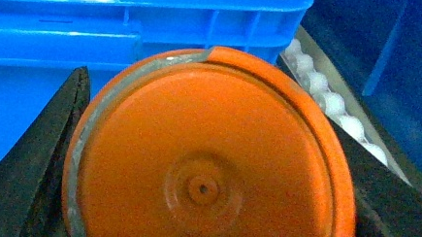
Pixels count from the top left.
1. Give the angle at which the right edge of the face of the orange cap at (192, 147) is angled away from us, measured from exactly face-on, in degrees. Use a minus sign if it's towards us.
6
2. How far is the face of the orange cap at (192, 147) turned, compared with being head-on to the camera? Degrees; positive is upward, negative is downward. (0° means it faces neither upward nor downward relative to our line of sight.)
-10
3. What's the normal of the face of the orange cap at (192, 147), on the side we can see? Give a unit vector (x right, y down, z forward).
x=0.14, y=0.10, z=-0.98
